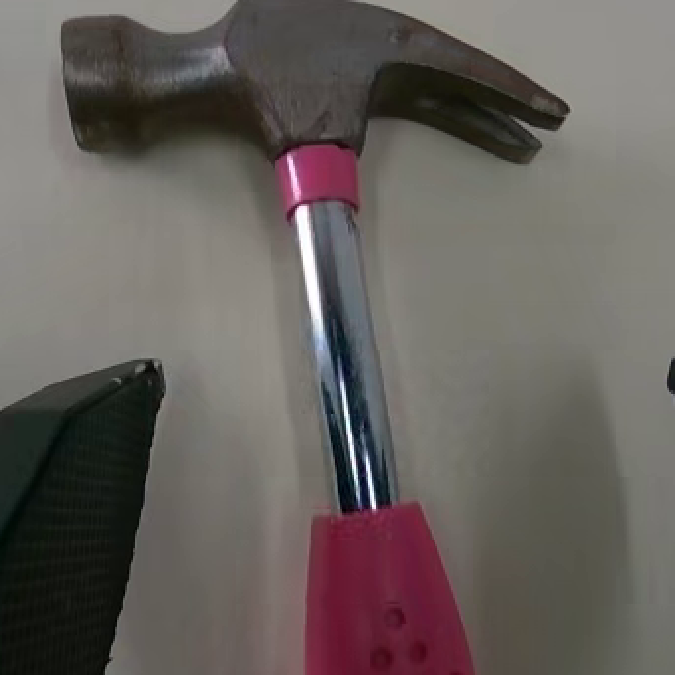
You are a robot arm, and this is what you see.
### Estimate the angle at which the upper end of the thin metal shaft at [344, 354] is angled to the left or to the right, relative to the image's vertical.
8° to the left.

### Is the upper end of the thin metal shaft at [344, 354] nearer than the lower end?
No.

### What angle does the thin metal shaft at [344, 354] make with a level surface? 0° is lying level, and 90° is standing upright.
4°.

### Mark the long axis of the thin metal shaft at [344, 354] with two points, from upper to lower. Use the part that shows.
[323, 201] and [365, 509]

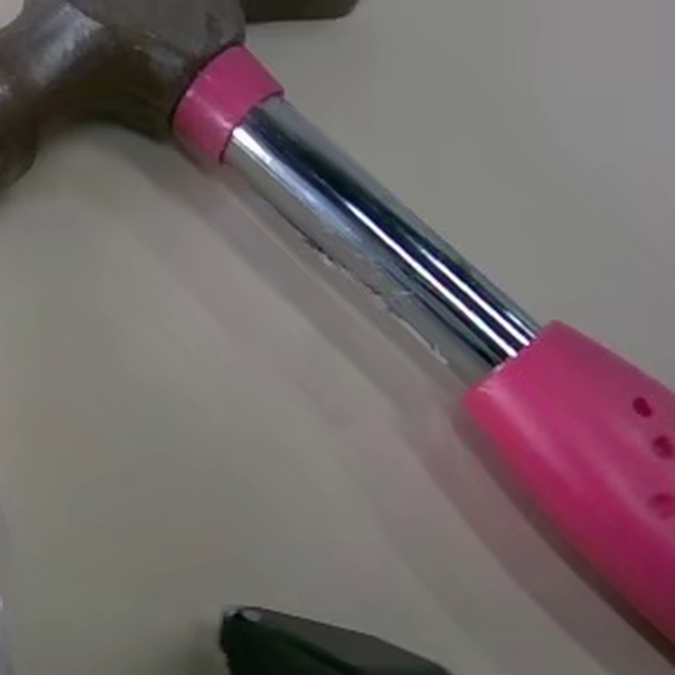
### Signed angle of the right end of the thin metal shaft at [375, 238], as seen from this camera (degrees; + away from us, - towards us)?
-11

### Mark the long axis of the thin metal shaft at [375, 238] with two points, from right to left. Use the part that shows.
[511, 358] and [242, 122]

